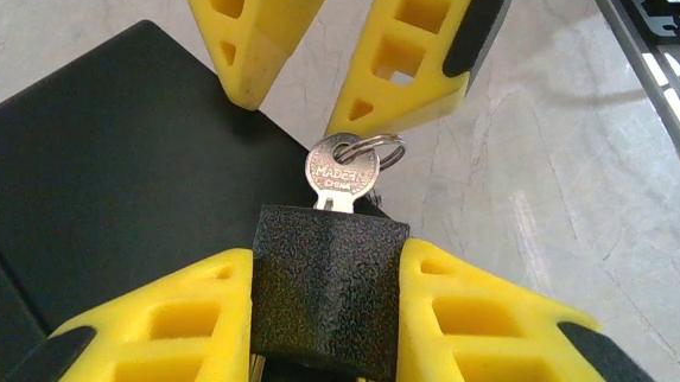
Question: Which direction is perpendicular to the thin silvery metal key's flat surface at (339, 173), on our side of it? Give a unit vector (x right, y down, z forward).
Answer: [0.00, -0.33, -0.94]

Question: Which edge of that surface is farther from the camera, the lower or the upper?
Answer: Upper.

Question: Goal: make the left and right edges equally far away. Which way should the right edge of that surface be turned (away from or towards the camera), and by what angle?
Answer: 0°.

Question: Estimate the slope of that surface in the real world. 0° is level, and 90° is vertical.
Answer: 6°.

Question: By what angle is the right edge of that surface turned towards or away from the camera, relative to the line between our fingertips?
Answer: 2° towards.

